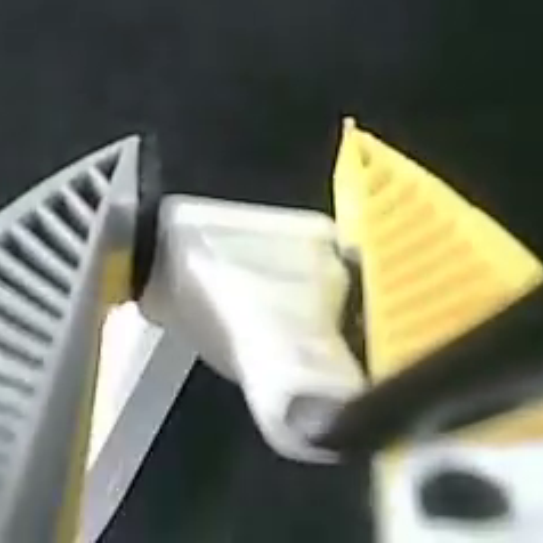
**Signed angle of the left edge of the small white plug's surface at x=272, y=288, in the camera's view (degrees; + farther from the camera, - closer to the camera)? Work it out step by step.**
Normal (right, down, forward): [0.06, -0.82, -0.57]
Result: -6

